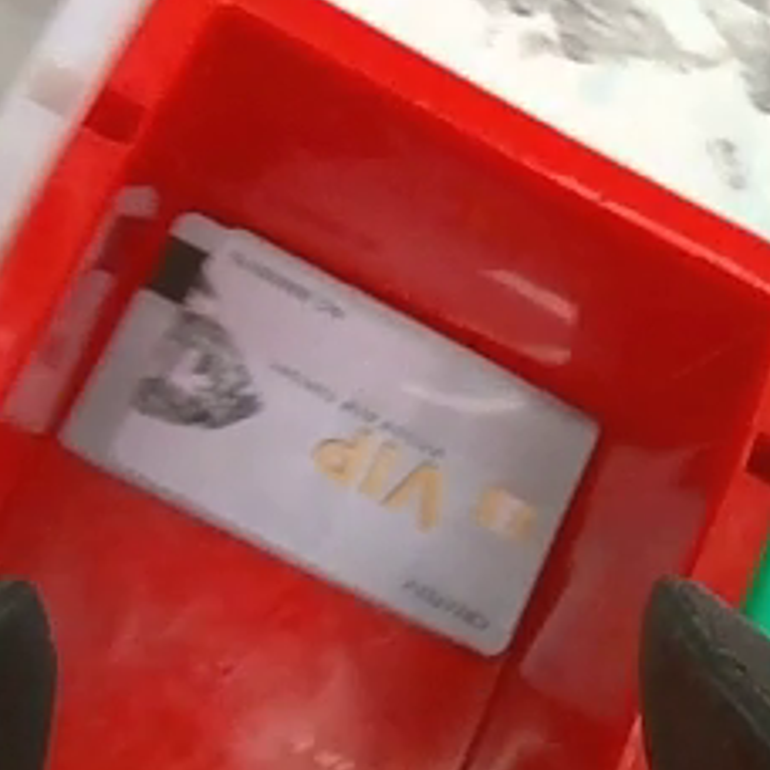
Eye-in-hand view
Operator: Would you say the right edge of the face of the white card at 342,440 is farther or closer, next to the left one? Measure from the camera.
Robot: Farther.
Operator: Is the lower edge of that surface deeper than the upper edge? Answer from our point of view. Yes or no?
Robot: No.
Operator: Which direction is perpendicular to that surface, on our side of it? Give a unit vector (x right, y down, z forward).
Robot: x=0.22, y=-0.23, z=-0.95
